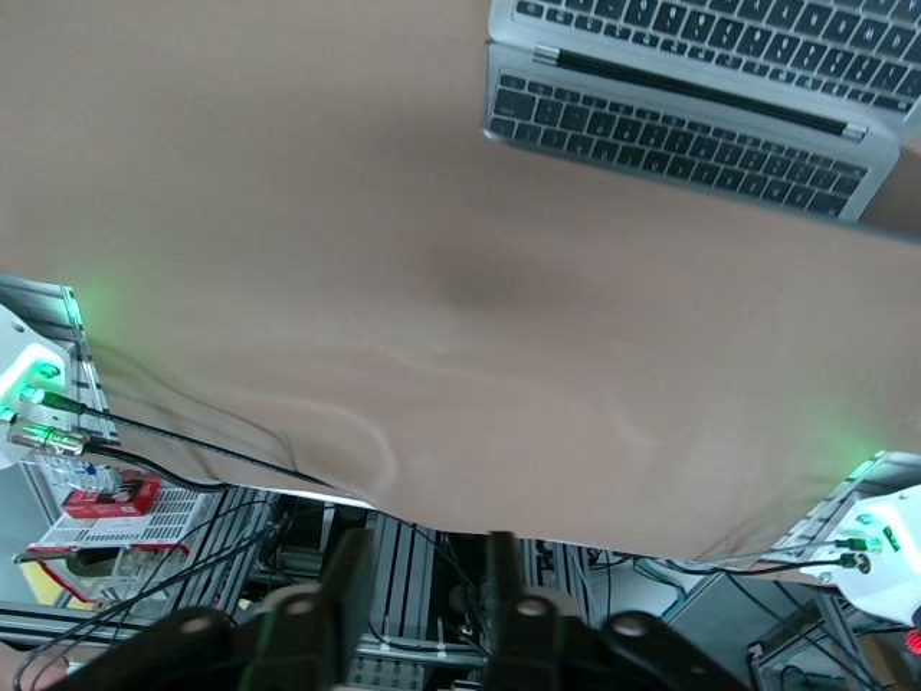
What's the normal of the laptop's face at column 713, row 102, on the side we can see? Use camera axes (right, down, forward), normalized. (-0.04, 0.65, -0.76)
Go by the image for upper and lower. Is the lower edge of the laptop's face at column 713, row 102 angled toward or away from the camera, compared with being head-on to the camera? Away from the camera.
